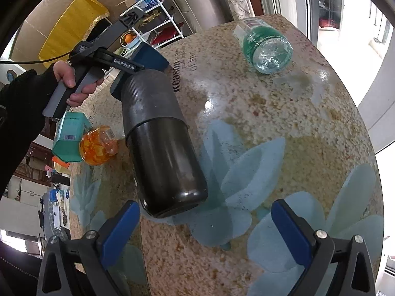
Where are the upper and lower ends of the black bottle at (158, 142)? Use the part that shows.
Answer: (143, 70) and (179, 212)
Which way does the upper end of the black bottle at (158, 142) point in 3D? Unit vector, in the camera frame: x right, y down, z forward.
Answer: [-0.32, -0.87, 0.37]
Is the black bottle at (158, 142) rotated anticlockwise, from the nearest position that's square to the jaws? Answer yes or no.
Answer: Yes.
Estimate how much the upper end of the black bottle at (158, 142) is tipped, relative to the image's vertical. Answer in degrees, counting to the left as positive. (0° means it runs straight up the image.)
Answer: 14
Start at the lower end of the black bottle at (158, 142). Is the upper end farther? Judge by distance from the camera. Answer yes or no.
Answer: Yes.
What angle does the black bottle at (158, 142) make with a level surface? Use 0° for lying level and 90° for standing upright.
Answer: 5 degrees.
